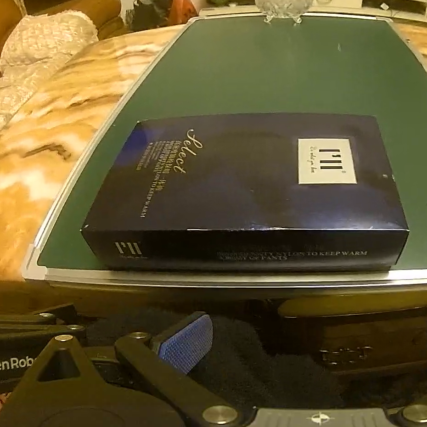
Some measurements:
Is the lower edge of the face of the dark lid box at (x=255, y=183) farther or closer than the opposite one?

closer

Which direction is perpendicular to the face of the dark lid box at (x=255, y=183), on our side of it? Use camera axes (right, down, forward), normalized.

[-0.17, -0.65, -0.74]

